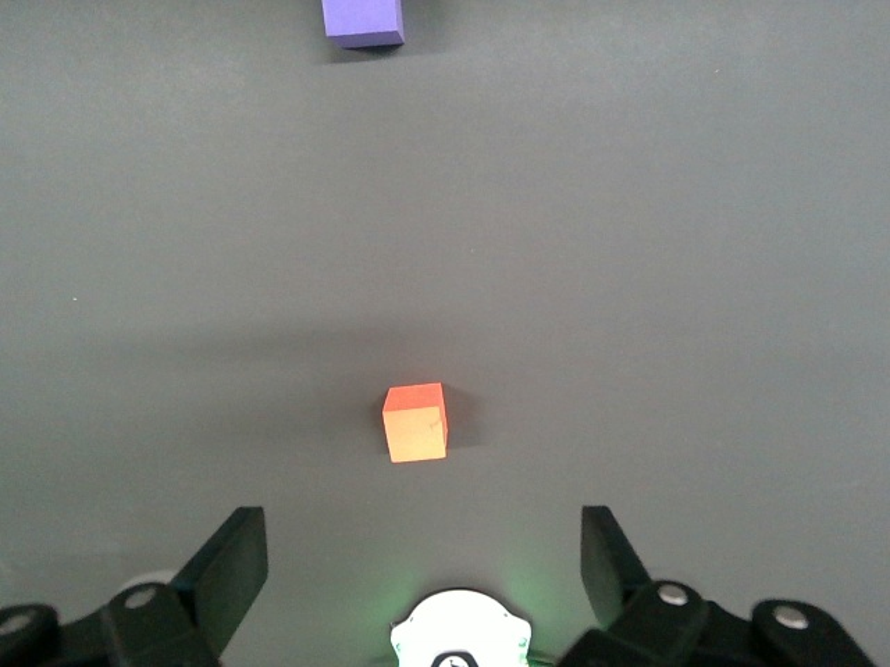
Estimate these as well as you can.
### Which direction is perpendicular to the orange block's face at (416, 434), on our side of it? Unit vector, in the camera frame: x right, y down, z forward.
x=-0.01, y=0.32, z=-0.95

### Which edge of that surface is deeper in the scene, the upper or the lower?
the lower edge

